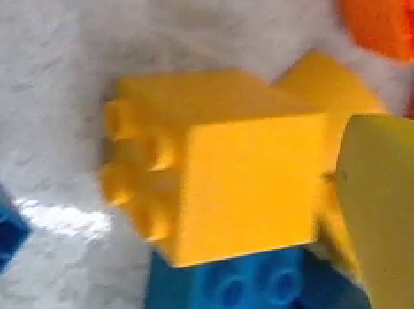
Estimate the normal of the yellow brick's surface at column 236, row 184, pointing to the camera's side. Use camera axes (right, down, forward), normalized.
x=0.55, y=0.37, z=-0.75
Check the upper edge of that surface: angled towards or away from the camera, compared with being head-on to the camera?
Towards the camera.
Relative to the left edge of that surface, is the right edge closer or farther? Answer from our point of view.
Farther.
